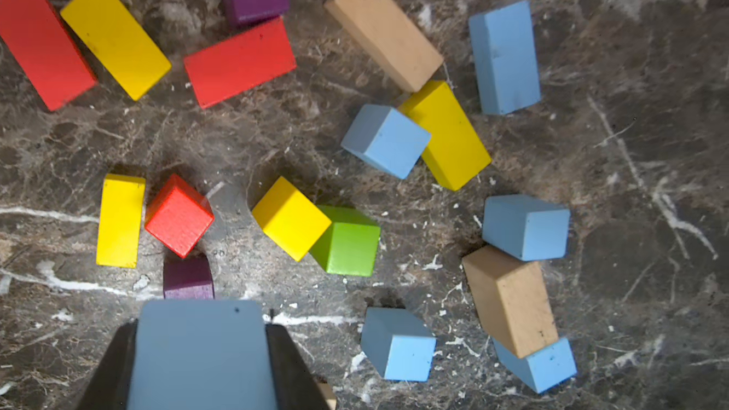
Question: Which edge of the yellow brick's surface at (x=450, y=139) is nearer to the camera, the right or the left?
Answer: the left edge

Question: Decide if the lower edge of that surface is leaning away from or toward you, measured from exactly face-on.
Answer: away from me

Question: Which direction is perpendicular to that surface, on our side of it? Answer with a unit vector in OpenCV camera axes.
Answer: [0.48, 0.31, -0.82]

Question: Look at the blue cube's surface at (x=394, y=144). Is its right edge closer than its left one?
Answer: no

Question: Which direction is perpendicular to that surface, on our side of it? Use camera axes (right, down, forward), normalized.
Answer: [0.47, 0.32, -0.82]

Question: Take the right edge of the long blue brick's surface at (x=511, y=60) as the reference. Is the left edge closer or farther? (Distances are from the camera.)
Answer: closer

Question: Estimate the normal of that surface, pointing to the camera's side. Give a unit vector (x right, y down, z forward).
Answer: [0.47, 0.31, -0.83]

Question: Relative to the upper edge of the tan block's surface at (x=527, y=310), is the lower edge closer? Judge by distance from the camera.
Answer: no

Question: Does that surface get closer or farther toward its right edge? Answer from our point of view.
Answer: farther

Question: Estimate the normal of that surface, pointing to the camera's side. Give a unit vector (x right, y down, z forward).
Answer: [0.47, 0.31, -0.82]

